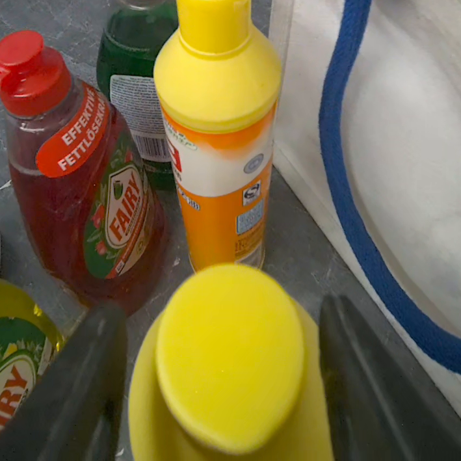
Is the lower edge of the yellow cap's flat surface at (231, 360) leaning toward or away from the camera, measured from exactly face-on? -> Toward.
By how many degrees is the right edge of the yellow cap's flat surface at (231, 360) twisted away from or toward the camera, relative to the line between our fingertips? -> 3° toward.
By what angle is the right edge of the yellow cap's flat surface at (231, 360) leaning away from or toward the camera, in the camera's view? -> 2° toward.
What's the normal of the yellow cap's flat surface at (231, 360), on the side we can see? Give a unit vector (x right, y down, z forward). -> x=-0.03, y=-0.48, z=-0.88
